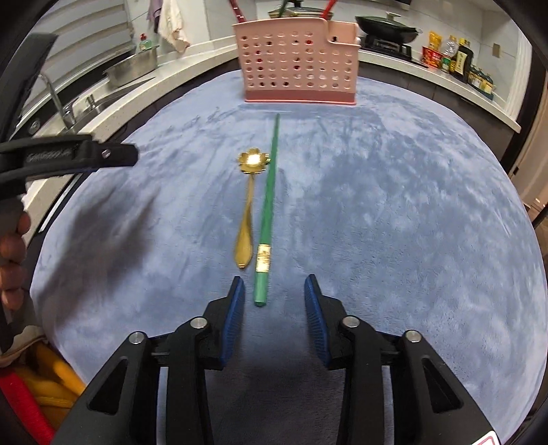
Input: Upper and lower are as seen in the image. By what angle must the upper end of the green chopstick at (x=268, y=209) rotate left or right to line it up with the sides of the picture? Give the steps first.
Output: Ends: upper (x=277, y=114); lower (x=259, y=306)
Result: Turn it 6 deg left
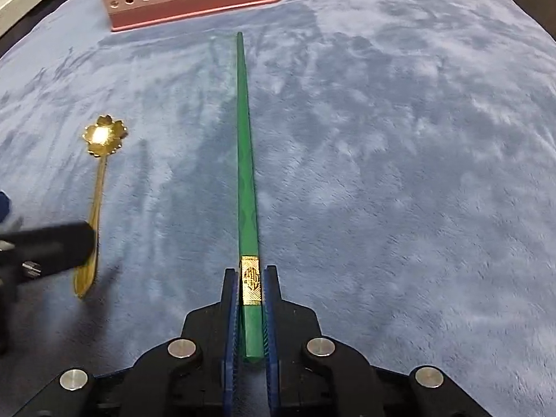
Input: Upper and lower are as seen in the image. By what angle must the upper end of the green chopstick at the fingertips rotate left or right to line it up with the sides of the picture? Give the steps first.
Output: Ends: upper (x=240, y=32); lower (x=254, y=363)
Result: Turn it 2 deg right
